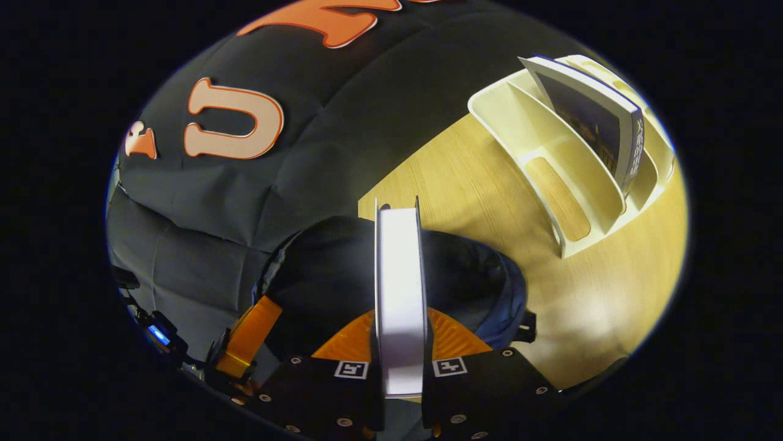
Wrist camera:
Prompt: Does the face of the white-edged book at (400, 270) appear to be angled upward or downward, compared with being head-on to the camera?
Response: Upward.

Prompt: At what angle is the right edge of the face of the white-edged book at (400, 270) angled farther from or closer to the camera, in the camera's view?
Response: 0 degrees.

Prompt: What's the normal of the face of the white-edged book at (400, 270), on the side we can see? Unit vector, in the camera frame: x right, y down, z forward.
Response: [-0.05, -0.46, -0.89]

